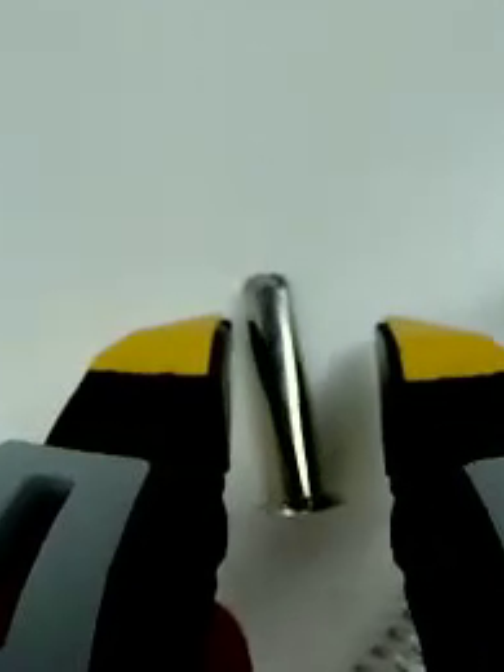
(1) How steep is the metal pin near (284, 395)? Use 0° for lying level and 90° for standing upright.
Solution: 0 degrees
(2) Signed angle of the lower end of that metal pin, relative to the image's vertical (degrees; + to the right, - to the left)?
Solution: 10
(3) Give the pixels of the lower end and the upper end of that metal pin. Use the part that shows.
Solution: (306, 513) and (265, 274)
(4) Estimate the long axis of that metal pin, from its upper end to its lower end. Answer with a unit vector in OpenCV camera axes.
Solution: x=0.13, y=0.96, z=-0.24
